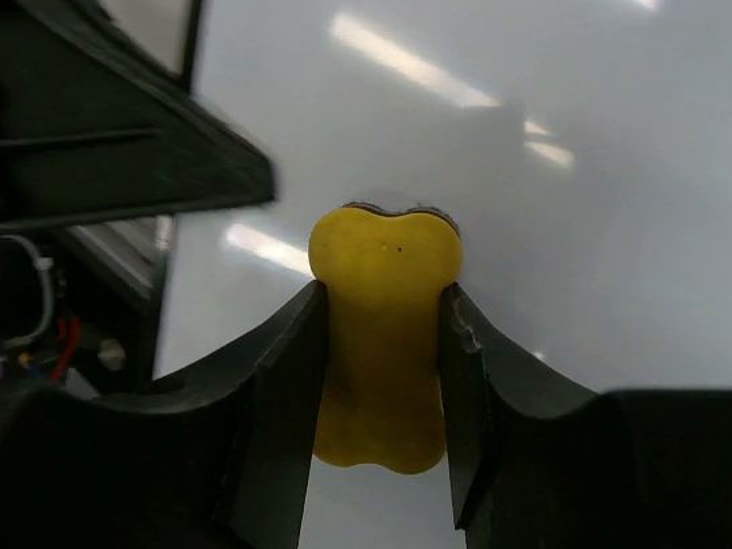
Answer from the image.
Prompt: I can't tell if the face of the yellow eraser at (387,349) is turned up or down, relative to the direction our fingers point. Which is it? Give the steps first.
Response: Normal (right, down, forward): [-0.08, 0.24, -0.97]
Fingers: [0.05, -0.82, 0.57]
Result: Up.

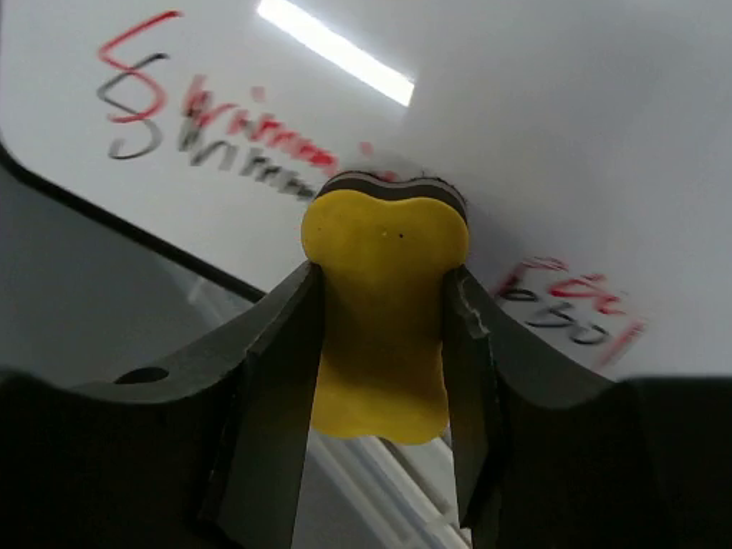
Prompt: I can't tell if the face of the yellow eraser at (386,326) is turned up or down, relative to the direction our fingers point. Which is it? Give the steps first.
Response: Normal (right, down, forward): [-0.14, 0.44, -0.89]
Fingers: [0.05, -0.84, 0.54]
Result: Up.

